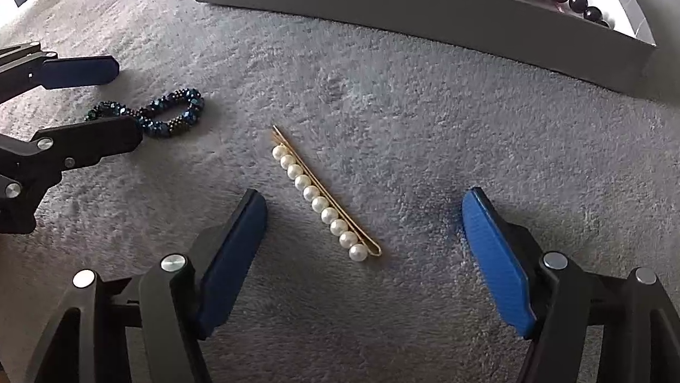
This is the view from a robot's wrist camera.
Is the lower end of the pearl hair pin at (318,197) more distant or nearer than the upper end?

Nearer.

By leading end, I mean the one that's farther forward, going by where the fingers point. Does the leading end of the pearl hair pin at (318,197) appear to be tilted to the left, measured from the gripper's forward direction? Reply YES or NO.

YES

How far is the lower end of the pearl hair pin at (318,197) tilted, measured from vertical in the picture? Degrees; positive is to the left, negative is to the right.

-39

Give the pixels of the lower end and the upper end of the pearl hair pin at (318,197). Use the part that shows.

(372,261) and (267,129)

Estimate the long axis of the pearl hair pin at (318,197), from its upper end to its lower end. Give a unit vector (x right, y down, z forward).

(0.59, 0.69, -0.42)

